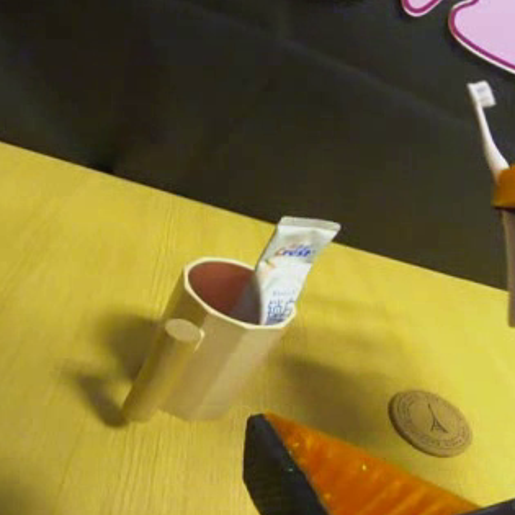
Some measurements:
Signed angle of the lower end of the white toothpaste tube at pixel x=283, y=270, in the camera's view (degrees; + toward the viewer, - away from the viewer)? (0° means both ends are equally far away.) -23
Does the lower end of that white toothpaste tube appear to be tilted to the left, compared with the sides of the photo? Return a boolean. True
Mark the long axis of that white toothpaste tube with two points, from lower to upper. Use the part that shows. x=254, y=325 and x=310, y=213
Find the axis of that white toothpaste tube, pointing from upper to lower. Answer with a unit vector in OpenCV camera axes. (-0.36, 0.86, 0.37)
